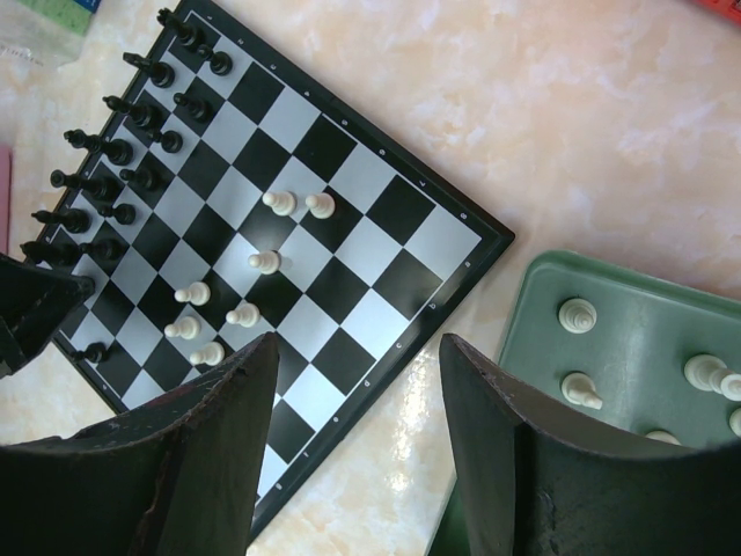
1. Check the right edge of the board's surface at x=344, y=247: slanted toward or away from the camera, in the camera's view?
toward
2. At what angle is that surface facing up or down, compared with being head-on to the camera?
up by 4°
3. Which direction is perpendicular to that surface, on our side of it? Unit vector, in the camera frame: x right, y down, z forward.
(-0.28, 0.01, -0.96)
